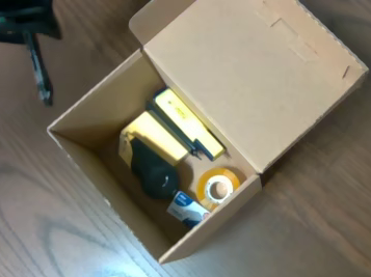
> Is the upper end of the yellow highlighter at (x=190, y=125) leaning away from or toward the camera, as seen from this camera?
away from the camera
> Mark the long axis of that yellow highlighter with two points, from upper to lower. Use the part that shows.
(x=159, y=92) and (x=219, y=156)
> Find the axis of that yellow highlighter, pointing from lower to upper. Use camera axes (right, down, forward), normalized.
(-0.63, -0.70, 0.33)
